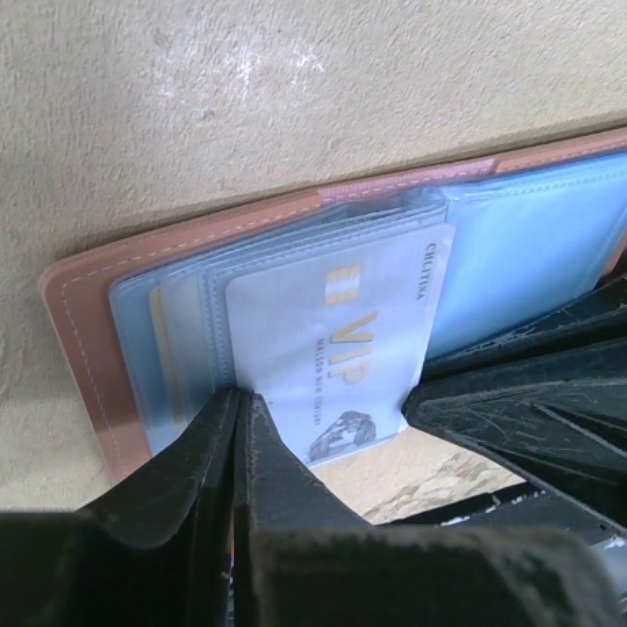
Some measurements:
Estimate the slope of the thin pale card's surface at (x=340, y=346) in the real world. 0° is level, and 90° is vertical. 3 degrees
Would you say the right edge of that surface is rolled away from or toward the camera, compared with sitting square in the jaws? Away
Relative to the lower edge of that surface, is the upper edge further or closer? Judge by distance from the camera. Closer
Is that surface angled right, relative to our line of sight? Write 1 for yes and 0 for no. 1
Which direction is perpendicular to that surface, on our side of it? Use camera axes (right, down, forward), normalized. (0.38, 0.65, -0.66)
